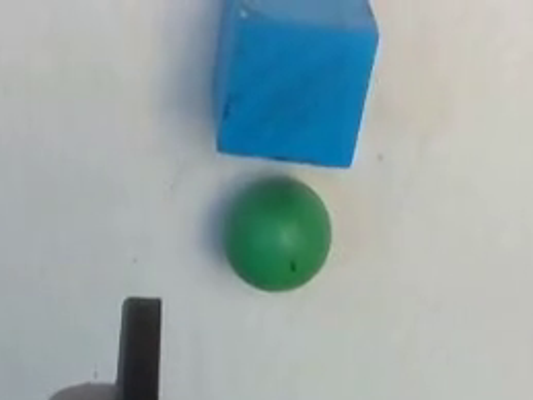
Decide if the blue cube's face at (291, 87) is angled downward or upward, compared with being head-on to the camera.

down

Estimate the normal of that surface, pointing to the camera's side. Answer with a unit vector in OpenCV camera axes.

x=0.03, y=0.48, z=-0.88

